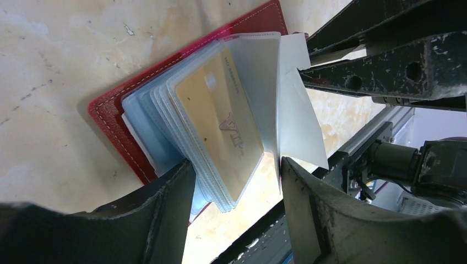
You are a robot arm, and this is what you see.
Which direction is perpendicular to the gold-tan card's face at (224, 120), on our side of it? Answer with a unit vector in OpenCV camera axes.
x=0.77, y=0.03, z=-0.64
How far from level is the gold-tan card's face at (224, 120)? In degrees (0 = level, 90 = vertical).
12°.
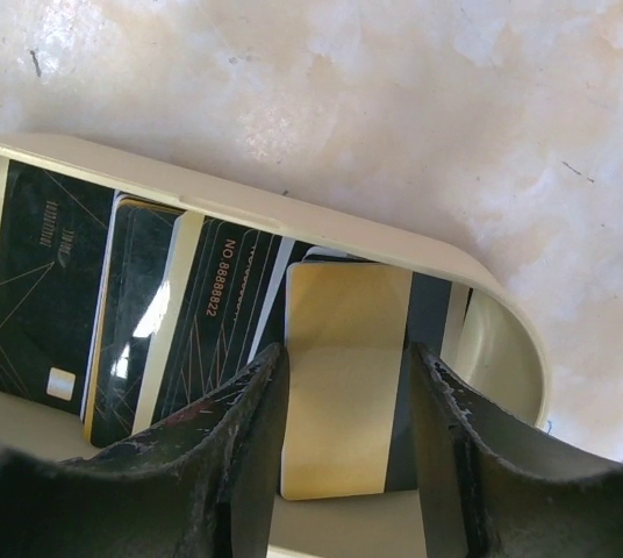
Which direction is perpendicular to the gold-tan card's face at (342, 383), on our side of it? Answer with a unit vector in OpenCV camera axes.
x=0.02, y=0.35, z=-0.94
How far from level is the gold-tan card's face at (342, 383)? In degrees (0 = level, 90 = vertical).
7°.
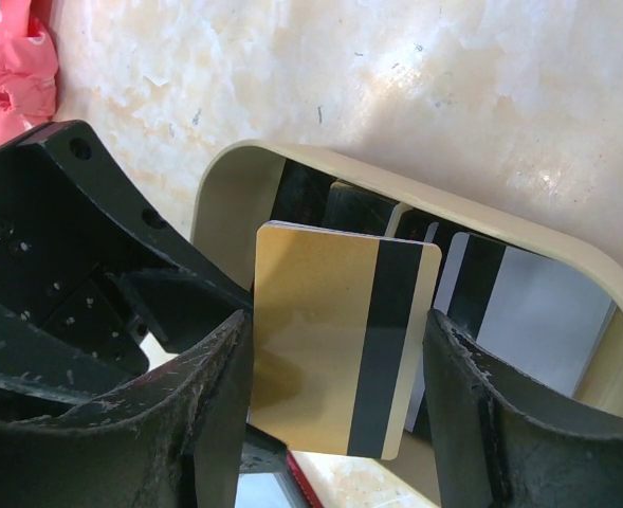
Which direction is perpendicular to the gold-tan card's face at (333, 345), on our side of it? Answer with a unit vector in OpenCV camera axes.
x=-0.08, y=0.37, z=-0.92
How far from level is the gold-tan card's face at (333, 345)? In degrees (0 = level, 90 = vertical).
36°.
